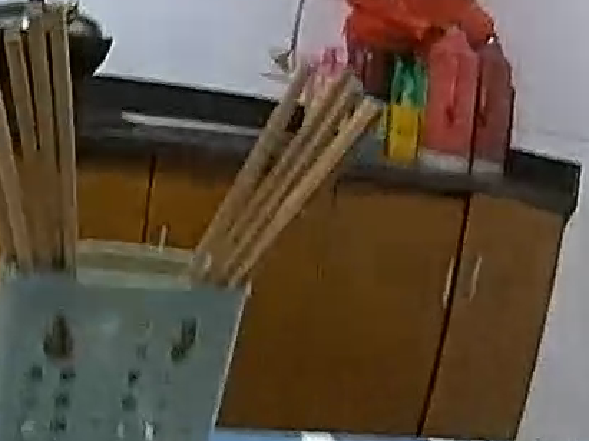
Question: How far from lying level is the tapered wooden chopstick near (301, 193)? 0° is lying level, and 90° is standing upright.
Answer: 60 deg

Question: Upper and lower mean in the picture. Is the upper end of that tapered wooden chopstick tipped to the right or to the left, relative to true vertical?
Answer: Right

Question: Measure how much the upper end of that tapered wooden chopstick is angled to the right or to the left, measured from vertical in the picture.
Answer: 38 deg right

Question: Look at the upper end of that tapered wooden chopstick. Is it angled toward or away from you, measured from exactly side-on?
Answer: Toward

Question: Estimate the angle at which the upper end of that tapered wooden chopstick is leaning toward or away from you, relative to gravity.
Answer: 8 deg toward

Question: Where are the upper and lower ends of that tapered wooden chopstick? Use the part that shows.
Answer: (374, 98) and (224, 286)

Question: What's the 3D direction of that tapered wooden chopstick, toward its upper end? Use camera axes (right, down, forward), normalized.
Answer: [0.63, -0.74, -0.23]

